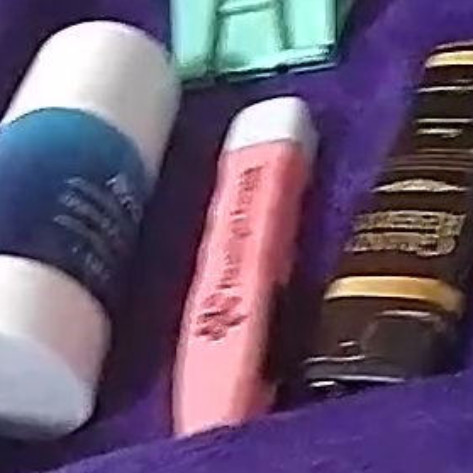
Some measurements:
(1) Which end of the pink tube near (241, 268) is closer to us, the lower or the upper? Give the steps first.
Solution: Ends: upper (285, 96); lower (210, 442)
Axis, lower to upper (right, down, forward): x=0.17, y=-0.74, z=0.65
Result: the lower end
